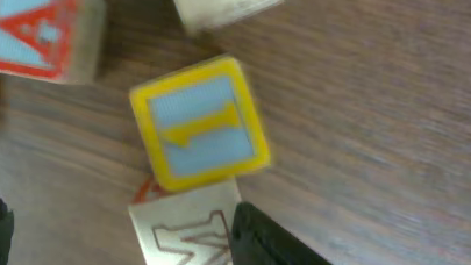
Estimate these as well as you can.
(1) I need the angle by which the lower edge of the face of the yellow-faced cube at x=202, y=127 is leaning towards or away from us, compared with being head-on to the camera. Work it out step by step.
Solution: Normal (right, down, forward): (0.06, 0.14, -0.99)
Result: Away by 8°.
